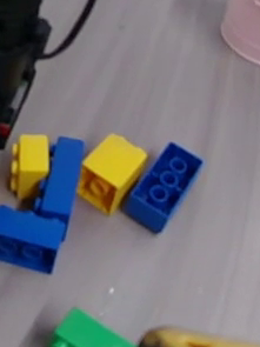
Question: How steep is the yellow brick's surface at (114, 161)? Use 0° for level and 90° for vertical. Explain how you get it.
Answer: Normal (right, down, forward): (0.22, -0.63, -0.75)
Up: (0.22, -0.63, -0.74)
Result: 1°

